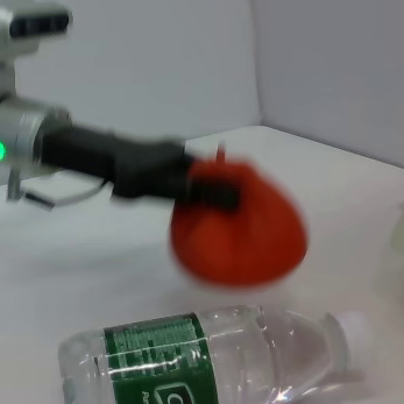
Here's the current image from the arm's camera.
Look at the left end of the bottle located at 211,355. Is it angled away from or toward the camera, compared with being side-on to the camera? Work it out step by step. Ends: left 60,371; right 372,339
Axis, right to left (right, down, forward): [-0.95, 0.08, -0.31]
Result: Toward.
